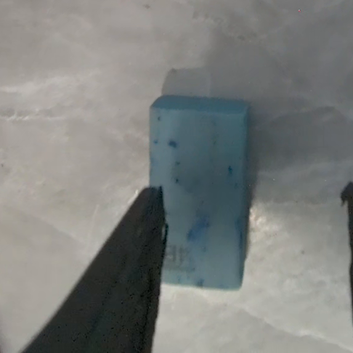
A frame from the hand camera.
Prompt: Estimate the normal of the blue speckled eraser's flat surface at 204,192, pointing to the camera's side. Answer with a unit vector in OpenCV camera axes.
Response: (-0.22, 0.44, -0.87)

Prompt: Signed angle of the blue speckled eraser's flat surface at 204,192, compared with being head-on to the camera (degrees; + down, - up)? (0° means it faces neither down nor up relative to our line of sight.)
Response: 29

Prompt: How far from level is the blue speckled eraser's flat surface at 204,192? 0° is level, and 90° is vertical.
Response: 3°

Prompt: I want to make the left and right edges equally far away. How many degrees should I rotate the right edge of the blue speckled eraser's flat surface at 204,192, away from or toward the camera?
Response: turn it 11° away from the camera

